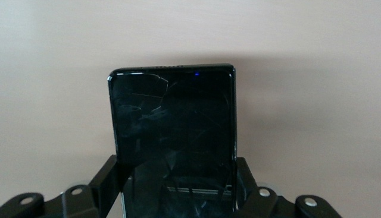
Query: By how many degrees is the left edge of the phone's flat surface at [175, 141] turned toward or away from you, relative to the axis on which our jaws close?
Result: 4 degrees away from me
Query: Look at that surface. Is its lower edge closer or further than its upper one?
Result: further
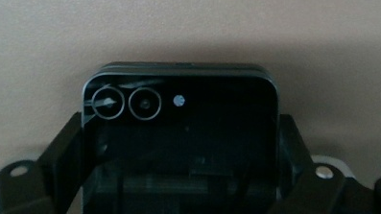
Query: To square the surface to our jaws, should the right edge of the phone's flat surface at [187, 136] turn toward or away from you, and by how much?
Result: turn it 2 degrees toward me
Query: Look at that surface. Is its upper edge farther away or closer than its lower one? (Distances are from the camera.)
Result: closer
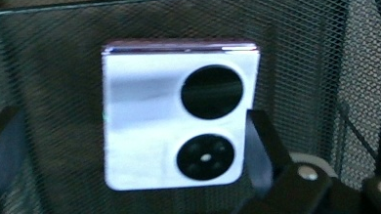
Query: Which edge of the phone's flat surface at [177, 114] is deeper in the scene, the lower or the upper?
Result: the lower edge
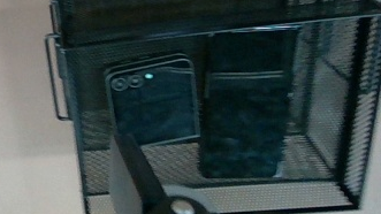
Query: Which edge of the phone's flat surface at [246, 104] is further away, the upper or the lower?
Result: the lower edge
